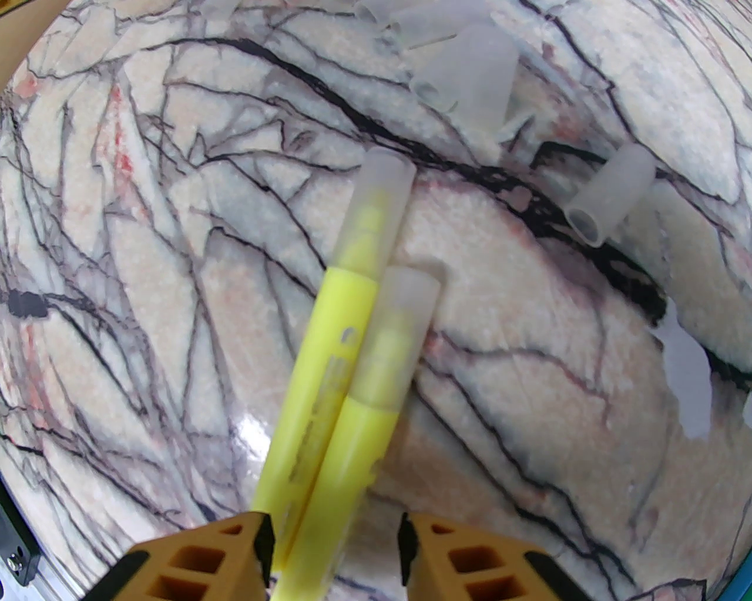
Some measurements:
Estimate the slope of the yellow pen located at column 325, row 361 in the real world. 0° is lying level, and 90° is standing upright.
3°
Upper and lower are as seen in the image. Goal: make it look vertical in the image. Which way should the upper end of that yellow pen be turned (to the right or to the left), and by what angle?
turn it left by 18°
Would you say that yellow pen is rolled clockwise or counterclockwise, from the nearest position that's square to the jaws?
CW
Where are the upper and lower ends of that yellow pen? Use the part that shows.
column 392, row 151 and column 258, row 566
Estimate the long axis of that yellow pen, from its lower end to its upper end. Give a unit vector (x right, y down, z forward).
(0.30, -0.95, 0.13)
